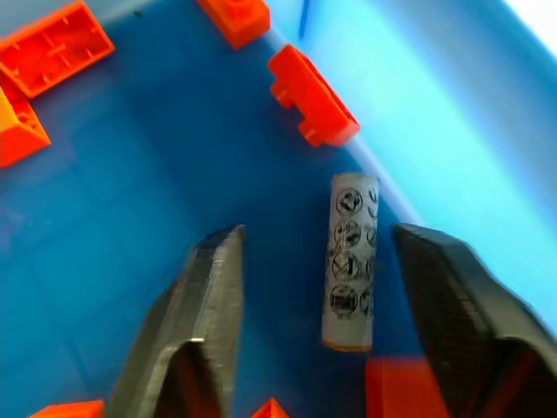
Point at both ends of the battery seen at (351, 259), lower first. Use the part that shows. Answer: (348, 351) and (354, 173)
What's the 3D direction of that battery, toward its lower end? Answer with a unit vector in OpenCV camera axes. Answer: (-0.08, 0.97, -0.23)
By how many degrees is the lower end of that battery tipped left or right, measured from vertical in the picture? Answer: 2 deg left.
